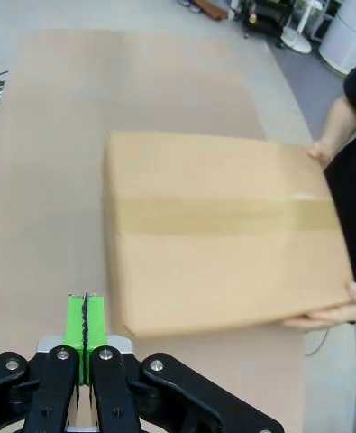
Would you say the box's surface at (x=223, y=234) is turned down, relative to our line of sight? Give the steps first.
Normal (right, down, forward): (0.31, -0.41, -0.86)
Result: No
